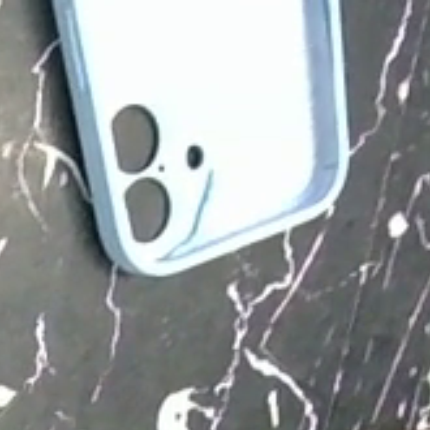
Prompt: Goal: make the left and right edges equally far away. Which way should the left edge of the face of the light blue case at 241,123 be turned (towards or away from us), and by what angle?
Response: turn it 35° away from us

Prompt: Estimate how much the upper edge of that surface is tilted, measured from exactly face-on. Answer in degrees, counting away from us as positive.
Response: -1

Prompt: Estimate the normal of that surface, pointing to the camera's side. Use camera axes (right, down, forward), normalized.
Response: [0.56, 0.07, -0.82]

